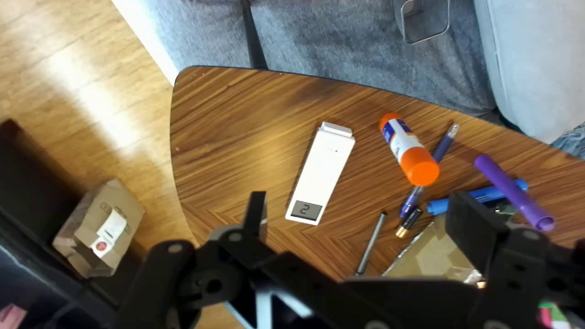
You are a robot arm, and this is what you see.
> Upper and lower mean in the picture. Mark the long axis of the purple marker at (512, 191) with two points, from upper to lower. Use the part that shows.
(478, 156) and (549, 230)
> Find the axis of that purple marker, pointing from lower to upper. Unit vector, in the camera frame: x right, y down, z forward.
(-0.04, -0.55, 0.84)
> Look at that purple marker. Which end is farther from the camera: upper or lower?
upper
